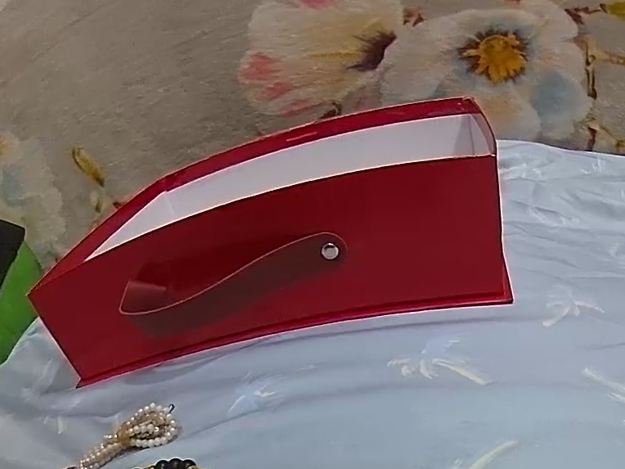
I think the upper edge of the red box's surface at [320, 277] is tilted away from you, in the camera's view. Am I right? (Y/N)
N
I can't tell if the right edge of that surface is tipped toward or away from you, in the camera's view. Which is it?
toward
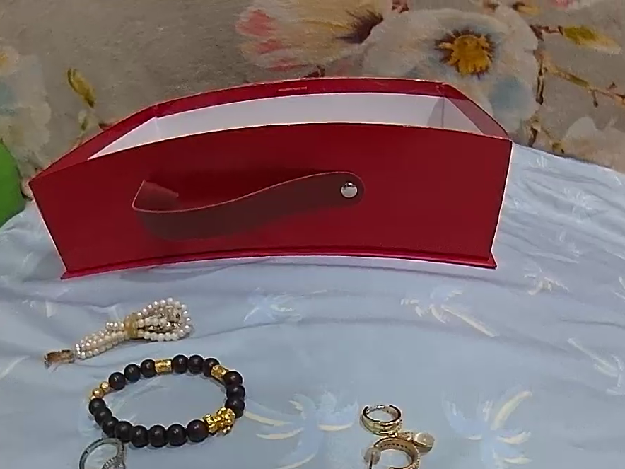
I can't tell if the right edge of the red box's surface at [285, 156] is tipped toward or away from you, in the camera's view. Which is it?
toward
